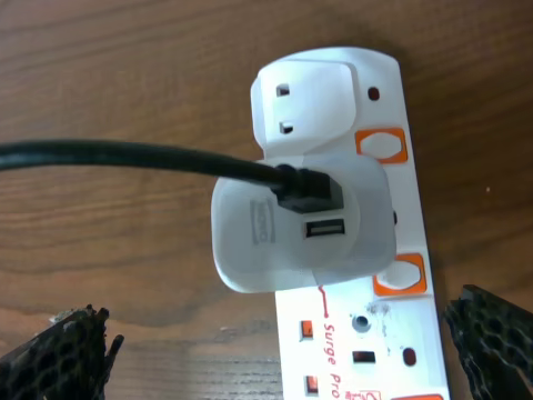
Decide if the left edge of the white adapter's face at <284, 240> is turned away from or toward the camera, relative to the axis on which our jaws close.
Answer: away from the camera
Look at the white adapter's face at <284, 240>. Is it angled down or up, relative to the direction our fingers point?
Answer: up
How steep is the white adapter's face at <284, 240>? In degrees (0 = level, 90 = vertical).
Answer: 1 degree
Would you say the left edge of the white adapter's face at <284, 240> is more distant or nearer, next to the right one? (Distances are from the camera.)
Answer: more distant
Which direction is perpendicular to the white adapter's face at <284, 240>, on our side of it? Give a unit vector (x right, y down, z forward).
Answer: [-0.30, -0.12, -0.95]
